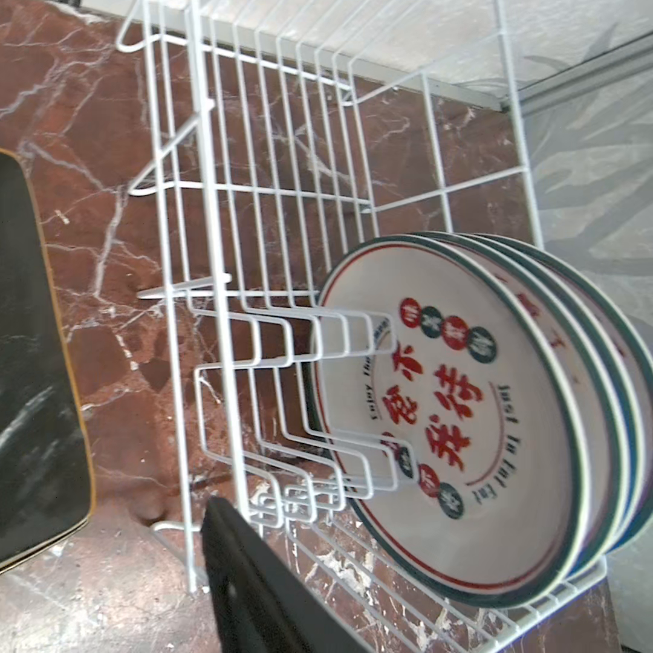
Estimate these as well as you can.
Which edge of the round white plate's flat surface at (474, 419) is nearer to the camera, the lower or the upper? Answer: Upper.
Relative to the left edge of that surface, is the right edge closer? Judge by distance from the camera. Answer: Yes.
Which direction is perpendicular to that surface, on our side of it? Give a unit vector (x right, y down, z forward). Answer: [-0.87, 0.08, -0.49]
